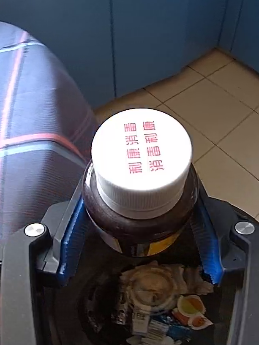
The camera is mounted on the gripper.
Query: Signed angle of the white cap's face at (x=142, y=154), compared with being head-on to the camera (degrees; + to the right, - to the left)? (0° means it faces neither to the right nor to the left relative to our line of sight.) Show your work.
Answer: Normal (right, down, forward): [-0.05, -0.42, -0.91]
Result: -1
